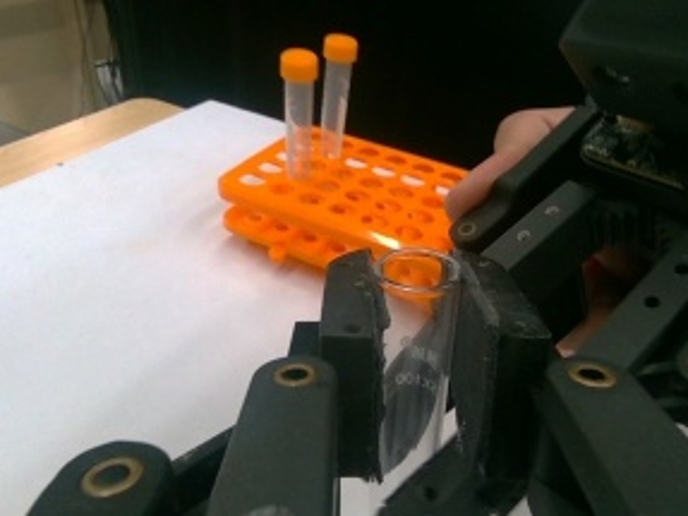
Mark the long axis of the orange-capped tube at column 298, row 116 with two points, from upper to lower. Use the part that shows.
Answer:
column 299, row 49 and column 298, row 178
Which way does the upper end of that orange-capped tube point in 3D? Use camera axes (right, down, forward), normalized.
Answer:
(0.07, -0.70, -0.71)
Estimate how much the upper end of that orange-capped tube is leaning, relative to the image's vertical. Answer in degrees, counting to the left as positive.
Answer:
-1
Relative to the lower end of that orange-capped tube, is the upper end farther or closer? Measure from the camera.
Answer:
closer
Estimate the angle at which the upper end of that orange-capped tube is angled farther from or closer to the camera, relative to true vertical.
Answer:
9 deg closer
